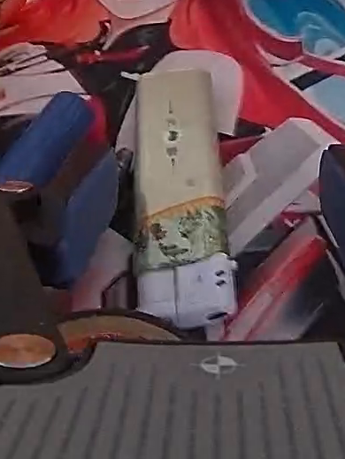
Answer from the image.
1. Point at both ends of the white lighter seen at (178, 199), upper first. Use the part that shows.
(173, 70) and (184, 328)
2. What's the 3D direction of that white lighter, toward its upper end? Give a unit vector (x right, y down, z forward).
(-0.02, -0.84, 0.54)
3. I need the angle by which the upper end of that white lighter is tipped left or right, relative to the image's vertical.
Left by 2°
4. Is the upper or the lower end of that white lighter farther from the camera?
Upper
